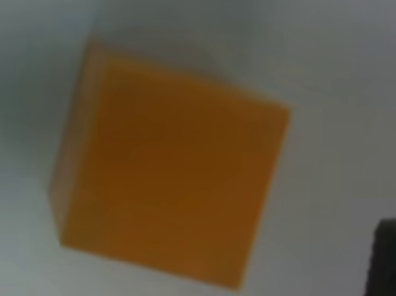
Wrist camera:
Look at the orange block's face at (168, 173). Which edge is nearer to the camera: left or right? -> left
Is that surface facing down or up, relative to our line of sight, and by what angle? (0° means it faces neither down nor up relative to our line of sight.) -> 14 degrees down
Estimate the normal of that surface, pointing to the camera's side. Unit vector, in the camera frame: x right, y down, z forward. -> x=0.23, y=0.21, z=-0.95
